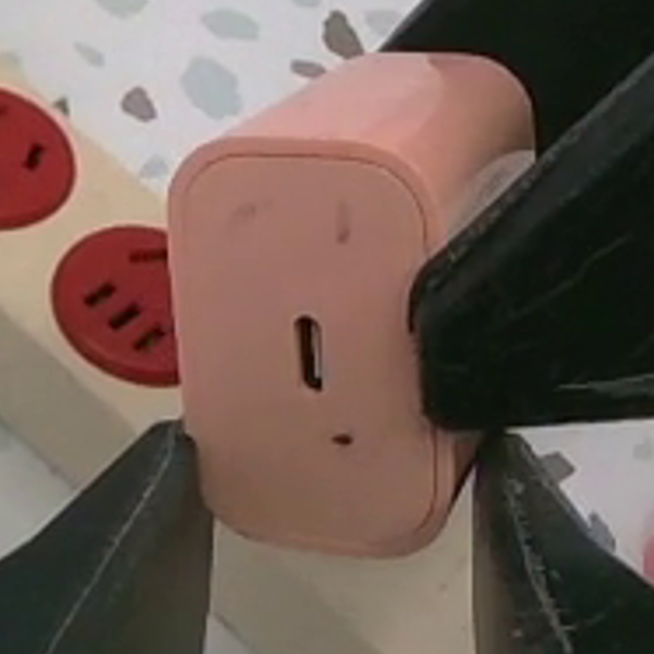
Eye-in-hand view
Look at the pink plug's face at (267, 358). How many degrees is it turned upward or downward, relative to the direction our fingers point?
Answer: upward by 31°
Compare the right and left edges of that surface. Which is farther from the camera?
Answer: the left edge
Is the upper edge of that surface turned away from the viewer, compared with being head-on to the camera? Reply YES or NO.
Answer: NO
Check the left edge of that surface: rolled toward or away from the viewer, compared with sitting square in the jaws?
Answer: away from the viewer
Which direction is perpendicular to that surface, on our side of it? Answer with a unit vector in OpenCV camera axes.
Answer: x=-0.32, y=0.34, z=-0.89
